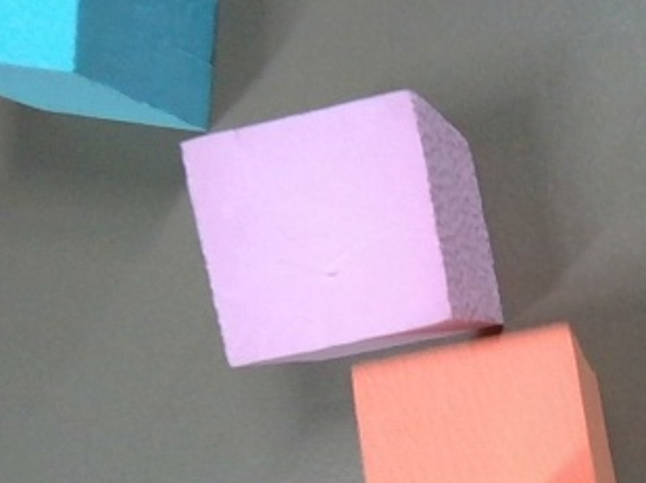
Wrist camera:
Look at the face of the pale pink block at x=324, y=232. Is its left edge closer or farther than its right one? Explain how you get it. Normal (right, down, forward): [-0.39, -0.10, -0.91]
Result: farther
